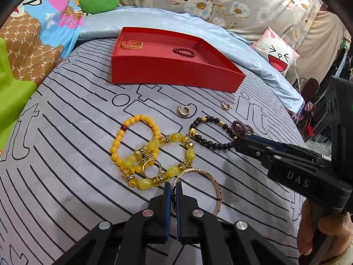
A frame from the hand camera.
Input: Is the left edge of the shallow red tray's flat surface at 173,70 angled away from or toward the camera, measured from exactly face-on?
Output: Toward.
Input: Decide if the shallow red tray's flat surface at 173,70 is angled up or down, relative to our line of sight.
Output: Down.
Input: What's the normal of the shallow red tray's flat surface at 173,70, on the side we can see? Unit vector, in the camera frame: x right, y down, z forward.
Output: (0.23, 0.82, -0.52)
